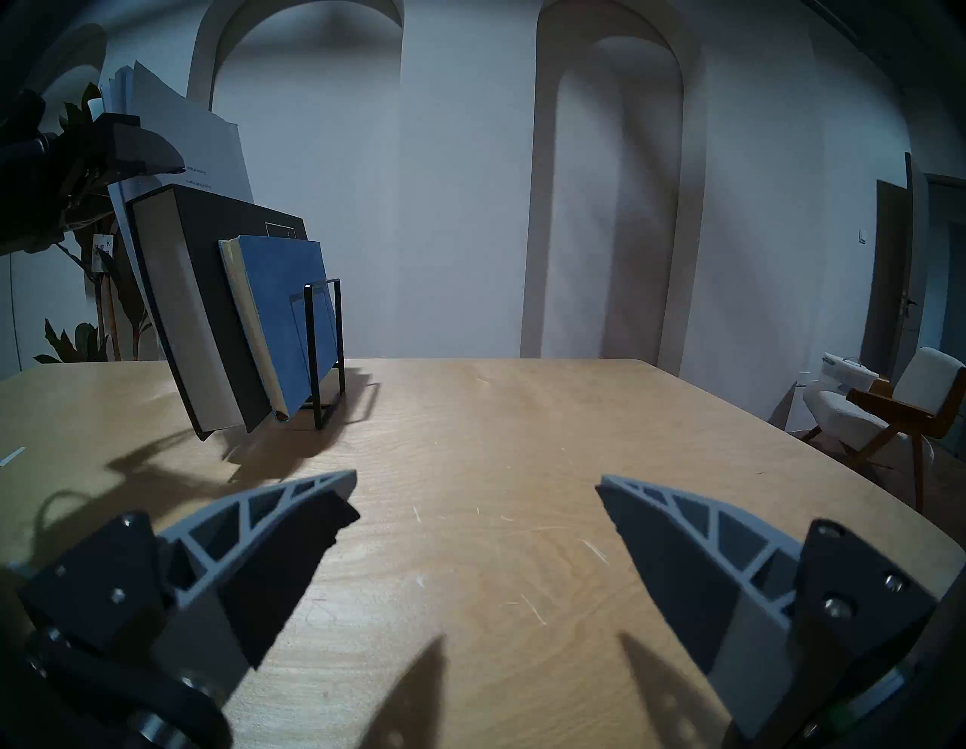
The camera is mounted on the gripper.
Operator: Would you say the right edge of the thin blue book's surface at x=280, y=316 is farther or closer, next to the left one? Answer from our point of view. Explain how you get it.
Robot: Normal (right, down, forward): [0.99, -0.12, 0.03]
Result: farther
